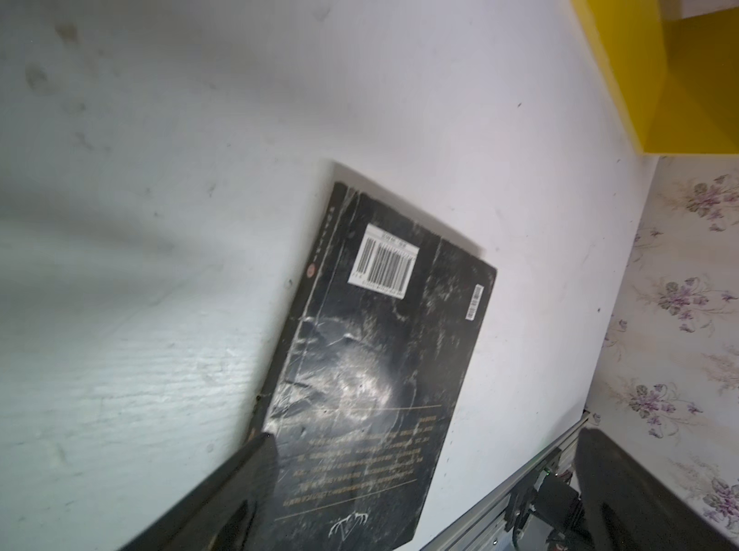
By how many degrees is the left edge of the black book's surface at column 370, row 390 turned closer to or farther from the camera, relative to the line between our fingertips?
Closer to the camera by 42°
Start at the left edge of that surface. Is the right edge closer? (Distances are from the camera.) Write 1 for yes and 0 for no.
0
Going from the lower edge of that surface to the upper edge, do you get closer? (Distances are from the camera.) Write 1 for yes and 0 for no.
1
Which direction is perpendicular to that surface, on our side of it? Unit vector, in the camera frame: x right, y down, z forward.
(0.53, 0.22, -0.82)
